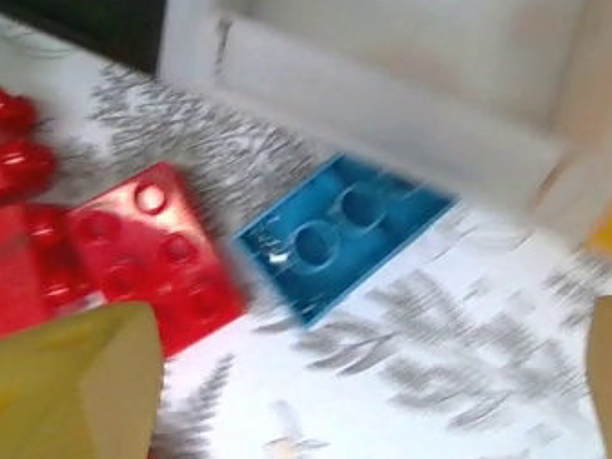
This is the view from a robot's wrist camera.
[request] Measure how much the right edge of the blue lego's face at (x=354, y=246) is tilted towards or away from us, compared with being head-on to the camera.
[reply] 5° towards
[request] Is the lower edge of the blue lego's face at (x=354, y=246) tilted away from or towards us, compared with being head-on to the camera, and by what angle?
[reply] 3° away
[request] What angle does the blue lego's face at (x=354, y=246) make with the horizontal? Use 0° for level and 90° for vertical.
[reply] 7°
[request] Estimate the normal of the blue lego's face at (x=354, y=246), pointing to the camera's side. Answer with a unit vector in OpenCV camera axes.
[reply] (-0.14, 0.03, -0.99)
